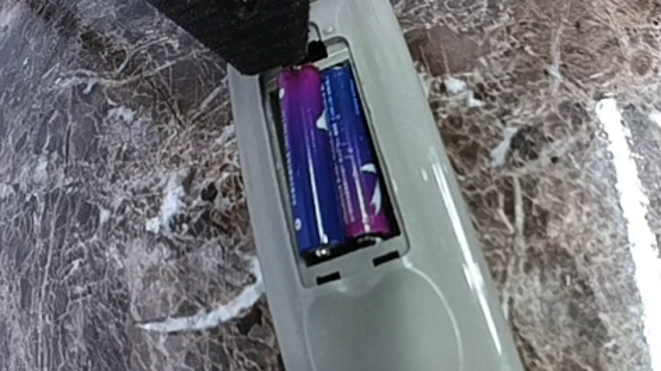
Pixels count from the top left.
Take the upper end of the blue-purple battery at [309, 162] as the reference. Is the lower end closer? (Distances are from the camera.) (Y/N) Y
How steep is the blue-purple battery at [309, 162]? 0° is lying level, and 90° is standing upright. 0°
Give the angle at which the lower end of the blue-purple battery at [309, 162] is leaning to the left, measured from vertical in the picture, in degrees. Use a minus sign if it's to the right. -8
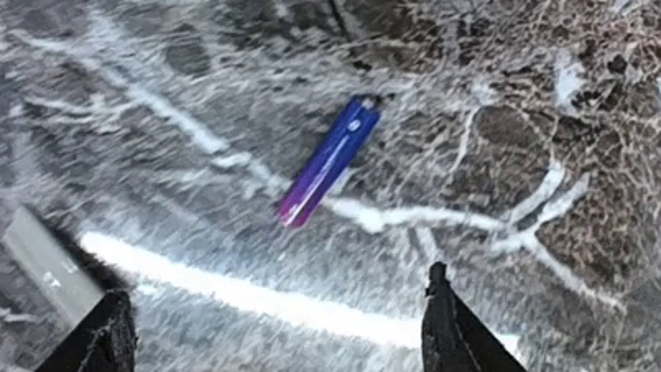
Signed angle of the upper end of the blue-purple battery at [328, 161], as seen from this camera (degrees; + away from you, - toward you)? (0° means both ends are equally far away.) -20
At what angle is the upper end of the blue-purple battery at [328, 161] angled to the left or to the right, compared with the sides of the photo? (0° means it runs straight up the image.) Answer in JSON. {"direction": "right", "degrees": 36}
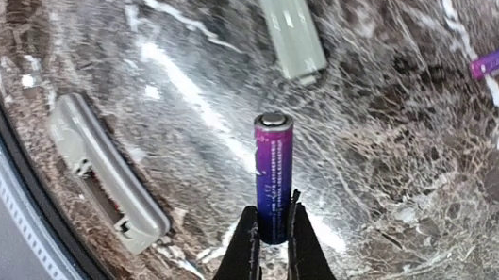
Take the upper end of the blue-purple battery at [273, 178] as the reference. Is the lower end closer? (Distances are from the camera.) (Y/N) N
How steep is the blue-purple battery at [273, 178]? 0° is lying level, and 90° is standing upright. 10°
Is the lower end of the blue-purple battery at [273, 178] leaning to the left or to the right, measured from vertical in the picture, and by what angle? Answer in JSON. {"direction": "right", "degrees": 1}
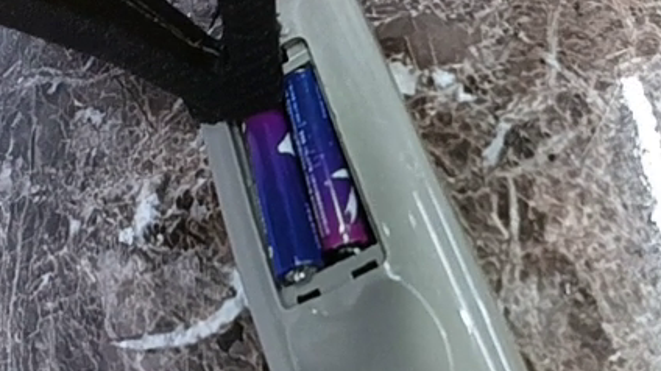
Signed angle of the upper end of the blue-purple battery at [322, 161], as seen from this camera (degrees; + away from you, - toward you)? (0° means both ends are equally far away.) 26
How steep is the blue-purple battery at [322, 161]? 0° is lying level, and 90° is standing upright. 0°
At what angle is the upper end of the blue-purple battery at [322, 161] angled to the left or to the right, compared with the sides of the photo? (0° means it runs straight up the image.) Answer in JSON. {"direction": "left", "degrees": 16}
